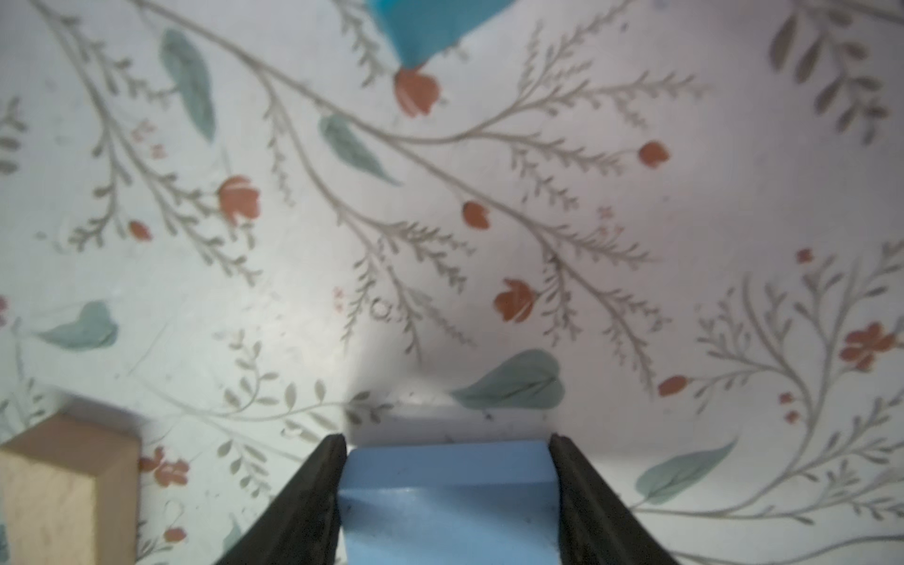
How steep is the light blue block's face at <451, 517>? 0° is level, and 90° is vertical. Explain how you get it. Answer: Normal (right, down, forward): [0.00, 0.22, -0.98]
Up: [-0.03, 0.30, -0.95]
Result: 5 degrees
